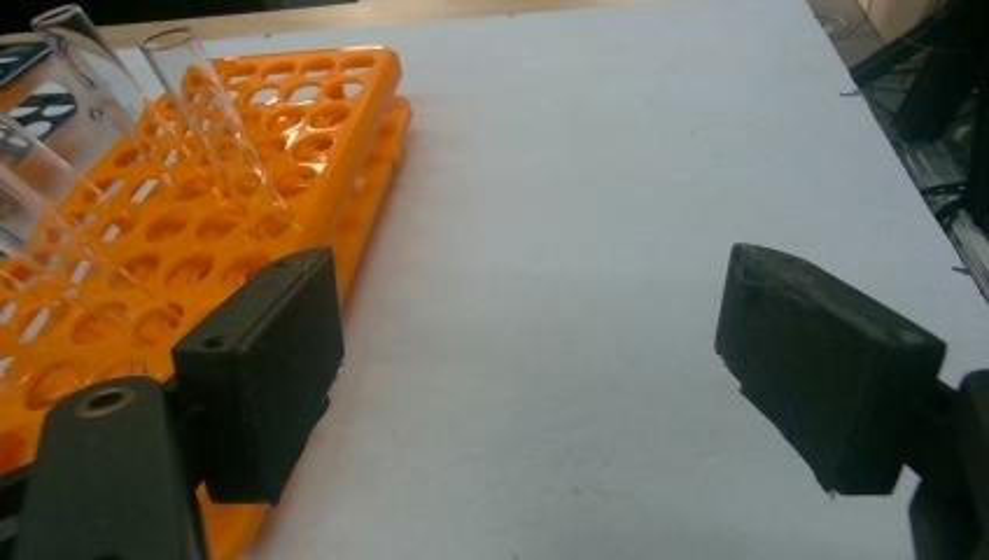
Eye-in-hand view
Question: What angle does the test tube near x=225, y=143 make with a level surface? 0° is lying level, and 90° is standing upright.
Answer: 86°

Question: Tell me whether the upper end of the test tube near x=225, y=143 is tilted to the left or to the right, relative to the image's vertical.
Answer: to the left

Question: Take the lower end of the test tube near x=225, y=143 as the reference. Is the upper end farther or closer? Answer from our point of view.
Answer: closer

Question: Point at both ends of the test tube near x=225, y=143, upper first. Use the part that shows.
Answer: x=162, y=32 and x=278, y=236

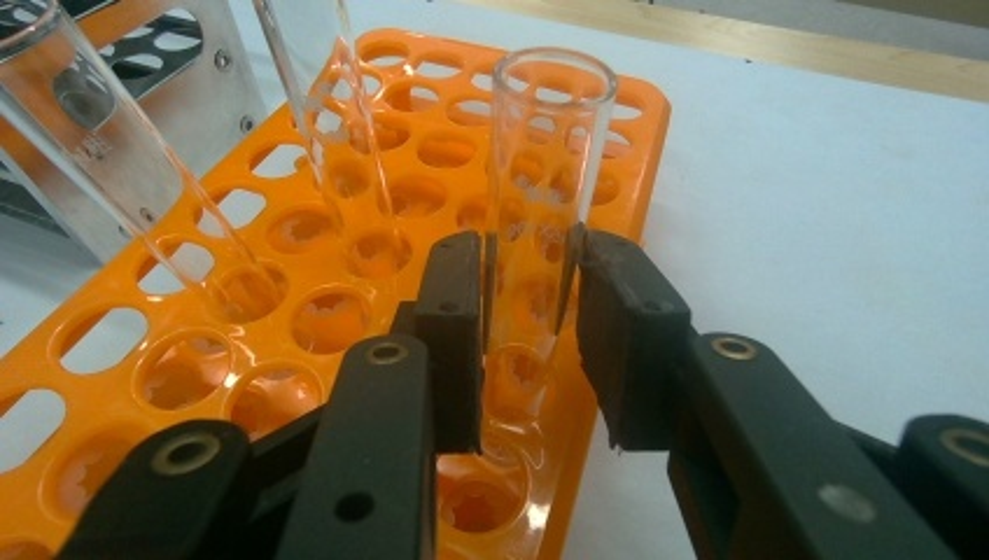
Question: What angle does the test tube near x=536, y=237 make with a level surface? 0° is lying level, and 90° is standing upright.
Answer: 68°

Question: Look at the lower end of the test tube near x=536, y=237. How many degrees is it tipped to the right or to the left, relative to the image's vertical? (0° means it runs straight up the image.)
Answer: 8° to the left

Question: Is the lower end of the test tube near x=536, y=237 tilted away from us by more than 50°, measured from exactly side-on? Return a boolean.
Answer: false

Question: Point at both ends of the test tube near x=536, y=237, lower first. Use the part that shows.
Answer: x=510, y=414 and x=564, y=49

